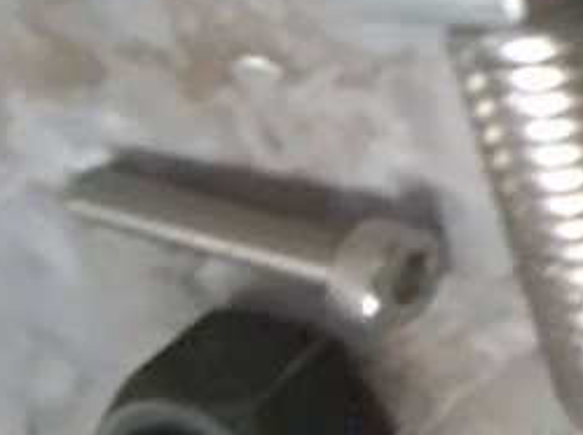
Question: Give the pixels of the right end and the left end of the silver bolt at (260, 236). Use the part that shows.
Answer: (438, 287) and (66, 181)

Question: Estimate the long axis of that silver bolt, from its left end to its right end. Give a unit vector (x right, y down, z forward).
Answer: x=0.71, y=0.25, z=-0.66

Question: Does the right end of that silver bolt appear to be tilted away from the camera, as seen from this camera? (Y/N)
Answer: N

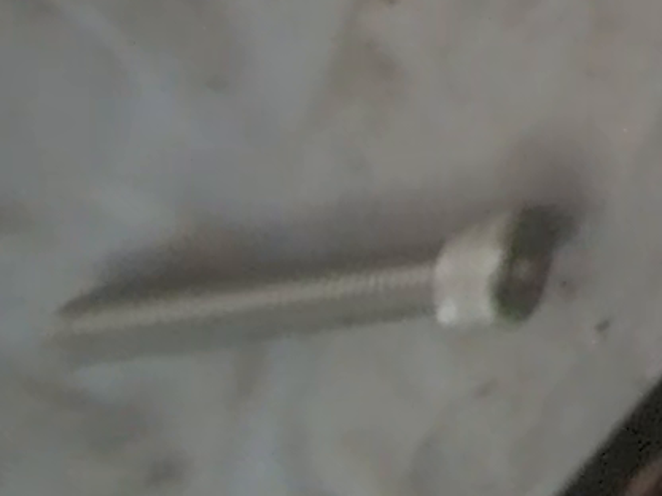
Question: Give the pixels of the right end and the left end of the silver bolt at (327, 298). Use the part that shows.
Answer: (551, 265) and (51, 339)

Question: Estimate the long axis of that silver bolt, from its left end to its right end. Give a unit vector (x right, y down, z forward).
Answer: x=0.78, y=-0.01, z=-0.62

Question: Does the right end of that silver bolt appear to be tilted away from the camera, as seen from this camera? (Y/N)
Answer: N

